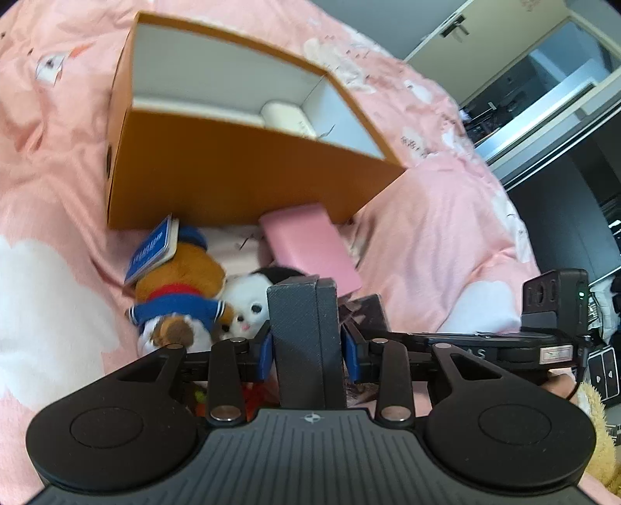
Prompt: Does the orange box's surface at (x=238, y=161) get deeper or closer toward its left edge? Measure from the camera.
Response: closer

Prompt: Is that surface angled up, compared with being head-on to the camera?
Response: no

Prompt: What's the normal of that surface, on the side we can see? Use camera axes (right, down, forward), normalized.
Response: x=0.40, y=0.86, z=-0.32

